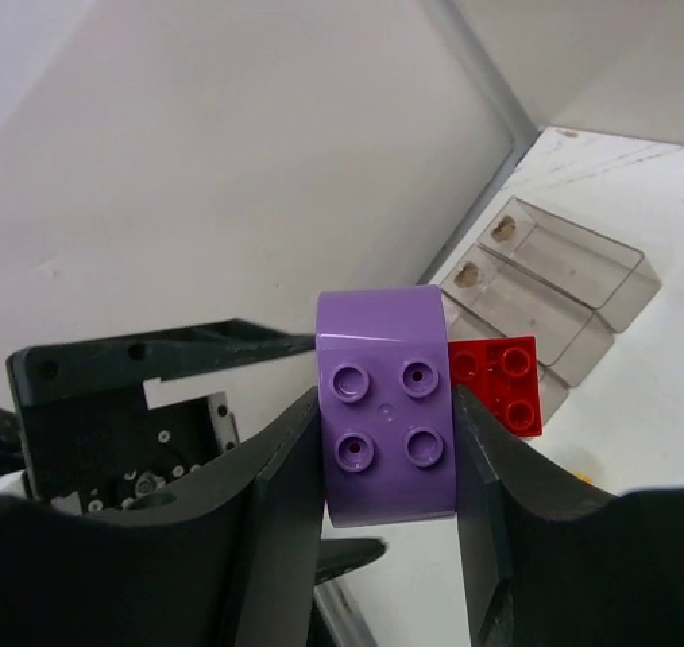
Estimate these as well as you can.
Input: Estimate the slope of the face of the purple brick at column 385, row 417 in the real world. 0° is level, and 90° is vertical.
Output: 51 deg
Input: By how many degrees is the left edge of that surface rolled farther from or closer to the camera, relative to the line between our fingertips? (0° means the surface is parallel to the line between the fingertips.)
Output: closer to the camera by 1 deg
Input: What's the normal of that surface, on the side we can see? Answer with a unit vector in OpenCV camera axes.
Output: x=-0.12, y=-0.04, z=-0.99
